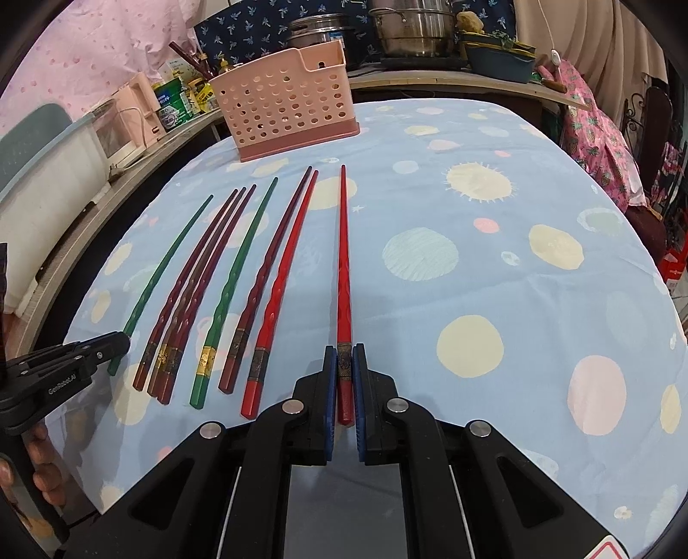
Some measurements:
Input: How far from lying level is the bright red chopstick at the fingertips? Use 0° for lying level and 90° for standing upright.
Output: 3°
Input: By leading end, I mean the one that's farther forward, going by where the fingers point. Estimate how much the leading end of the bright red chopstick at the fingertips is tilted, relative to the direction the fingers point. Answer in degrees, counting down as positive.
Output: -34
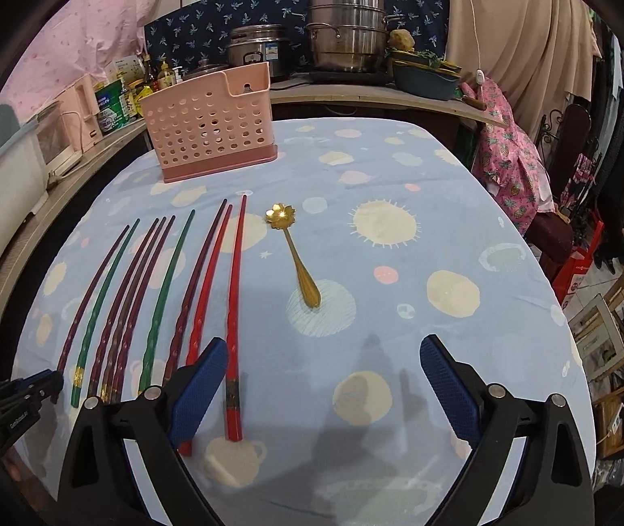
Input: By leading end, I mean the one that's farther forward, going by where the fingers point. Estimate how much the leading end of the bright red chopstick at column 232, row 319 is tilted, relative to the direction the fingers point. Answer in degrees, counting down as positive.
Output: -36
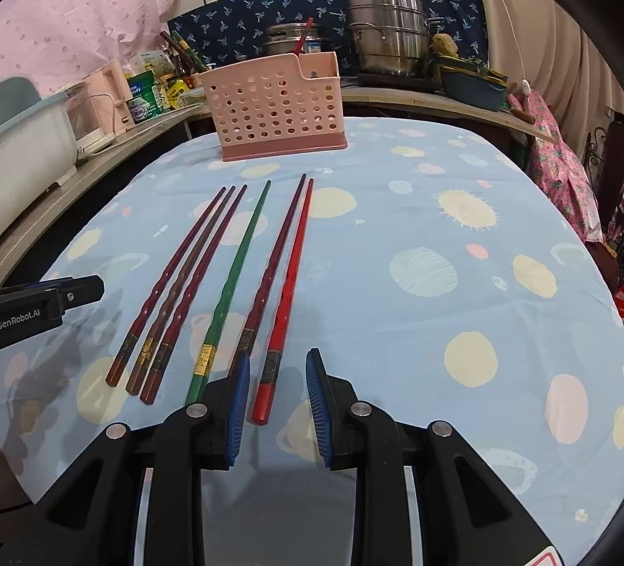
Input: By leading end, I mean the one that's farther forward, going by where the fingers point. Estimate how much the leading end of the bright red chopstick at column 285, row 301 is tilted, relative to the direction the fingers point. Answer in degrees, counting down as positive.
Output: -36
